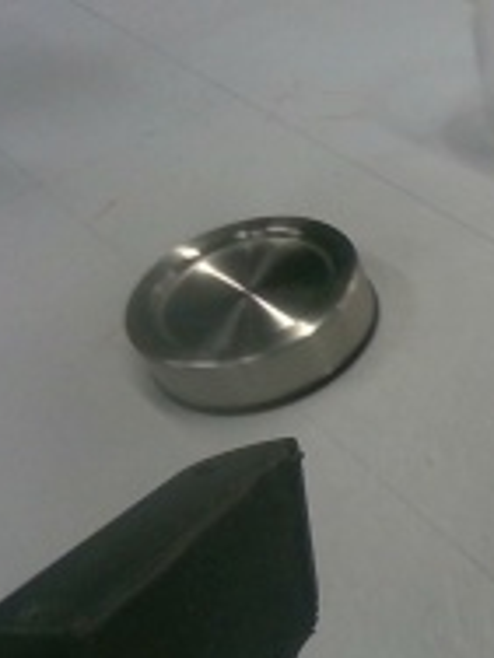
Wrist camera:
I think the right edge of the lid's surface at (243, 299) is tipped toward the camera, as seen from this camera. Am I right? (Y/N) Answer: Y
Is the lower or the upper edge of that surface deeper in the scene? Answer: The upper edge.
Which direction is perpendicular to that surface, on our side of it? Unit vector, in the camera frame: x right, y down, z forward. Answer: [-0.38, -0.69, -0.62]
